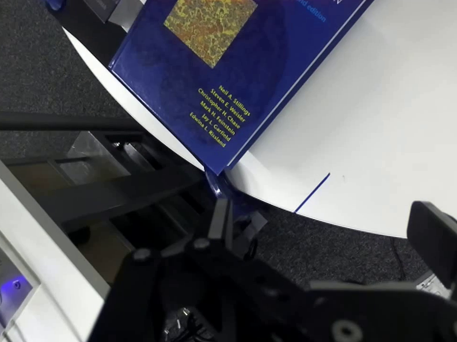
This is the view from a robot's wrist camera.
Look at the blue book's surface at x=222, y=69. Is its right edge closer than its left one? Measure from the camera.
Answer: Yep
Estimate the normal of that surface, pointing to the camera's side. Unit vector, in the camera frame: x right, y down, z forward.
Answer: (-0.40, 0.14, -0.91)
